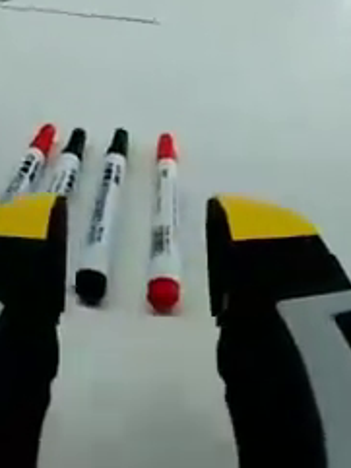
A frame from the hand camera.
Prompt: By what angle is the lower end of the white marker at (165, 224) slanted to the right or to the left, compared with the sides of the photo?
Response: To the left by 2 degrees.

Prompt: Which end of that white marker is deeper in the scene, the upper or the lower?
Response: The upper end.

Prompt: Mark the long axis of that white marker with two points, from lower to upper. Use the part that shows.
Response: (162, 311) and (167, 134)

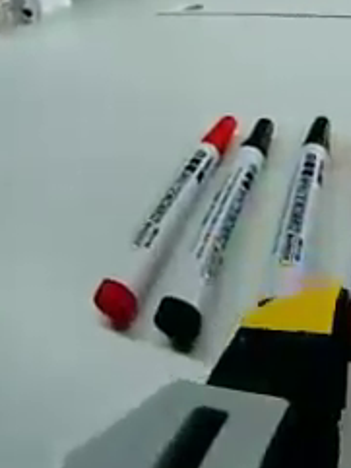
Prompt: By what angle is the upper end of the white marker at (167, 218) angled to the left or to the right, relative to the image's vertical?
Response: To the right by 30 degrees.

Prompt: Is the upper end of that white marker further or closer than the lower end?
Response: Further.

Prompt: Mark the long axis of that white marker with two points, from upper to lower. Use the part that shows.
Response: (231, 115) and (110, 322)

